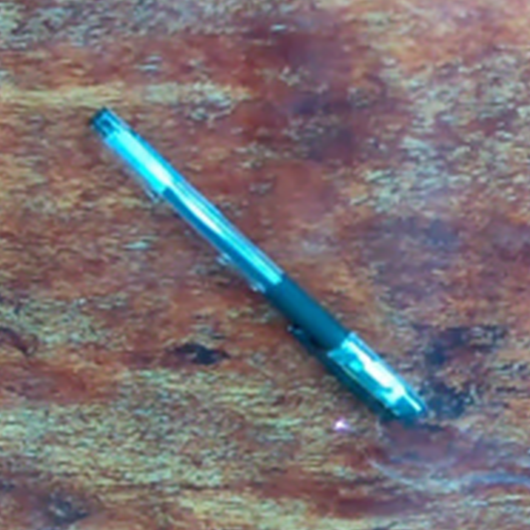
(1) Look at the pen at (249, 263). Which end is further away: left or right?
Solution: the right end
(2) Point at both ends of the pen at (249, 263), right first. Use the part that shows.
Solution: (414, 421) and (97, 116)
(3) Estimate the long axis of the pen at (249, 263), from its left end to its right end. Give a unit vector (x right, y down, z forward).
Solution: (0.68, 0.70, 0.22)
